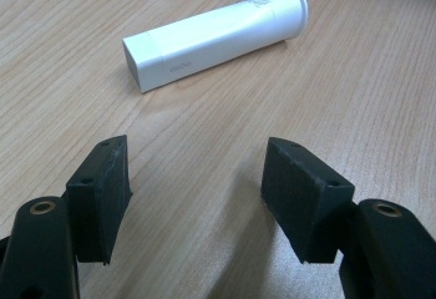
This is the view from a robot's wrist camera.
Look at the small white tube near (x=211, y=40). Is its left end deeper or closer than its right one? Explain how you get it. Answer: Ends: left (x=128, y=65); right (x=306, y=13)
Axis, right to left (right, down, forward): x=-0.88, y=0.34, z=-0.34
Result: closer
